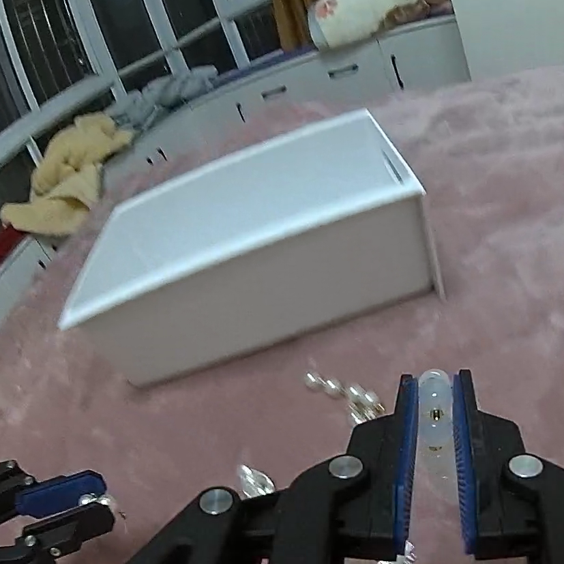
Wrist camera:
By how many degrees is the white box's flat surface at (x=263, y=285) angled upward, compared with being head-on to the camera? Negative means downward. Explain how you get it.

Normal (right, down, forward): [0.09, 0.69, -0.72]
Result: -44

